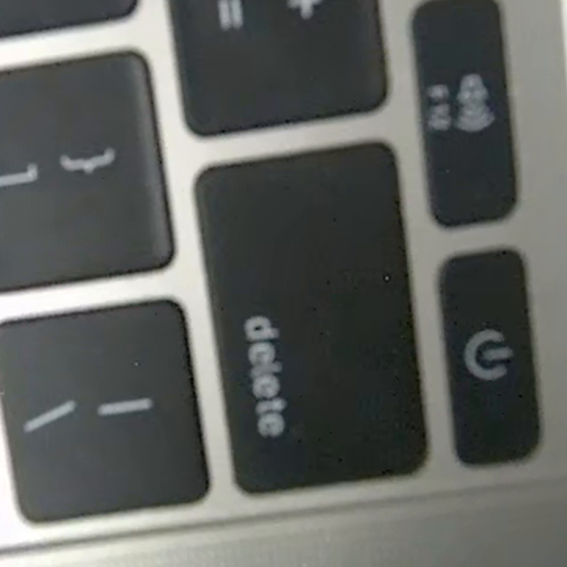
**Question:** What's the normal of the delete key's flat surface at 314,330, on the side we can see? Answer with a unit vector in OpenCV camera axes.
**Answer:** [0.08, 0.21, -0.97]

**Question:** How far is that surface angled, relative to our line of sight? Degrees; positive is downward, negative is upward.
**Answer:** 15

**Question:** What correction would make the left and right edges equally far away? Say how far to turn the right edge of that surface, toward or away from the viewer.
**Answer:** turn it toward the viewer by 7 deg

